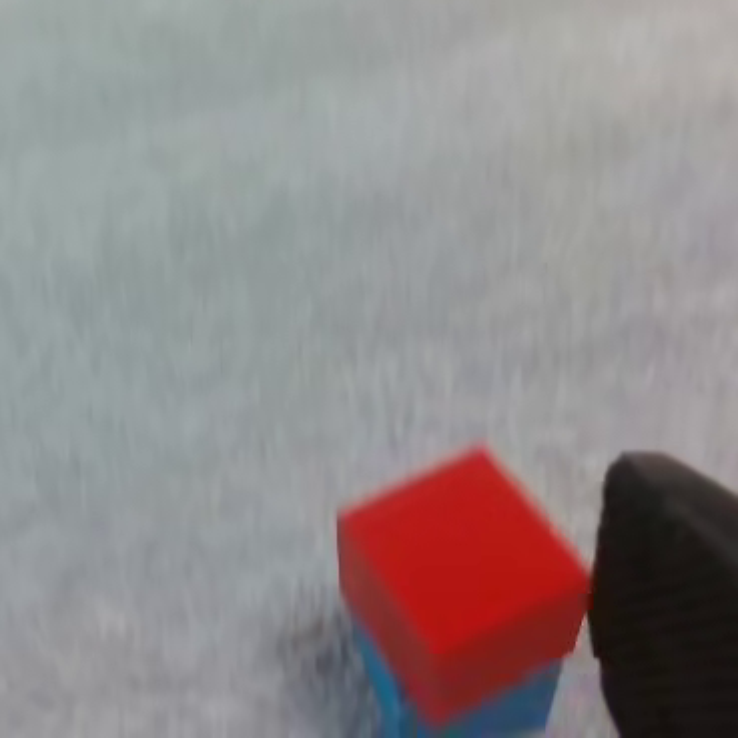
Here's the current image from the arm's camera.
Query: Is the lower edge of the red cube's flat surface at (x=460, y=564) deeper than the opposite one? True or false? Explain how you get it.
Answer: Normal (right, down, forward): x=-0.06, y=-0.62, z=-0.78
Result: false
